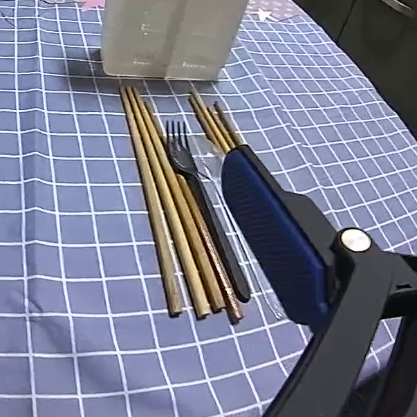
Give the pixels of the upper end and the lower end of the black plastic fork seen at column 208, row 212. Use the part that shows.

column 165, row 123 and column 248, row 301

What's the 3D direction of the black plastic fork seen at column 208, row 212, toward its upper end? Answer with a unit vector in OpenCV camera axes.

x=-0.40, y=-0.82, z=0.41

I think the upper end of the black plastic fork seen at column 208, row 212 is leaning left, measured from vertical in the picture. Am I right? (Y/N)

Y

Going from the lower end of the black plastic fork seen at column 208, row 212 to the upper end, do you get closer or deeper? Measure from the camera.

deeper

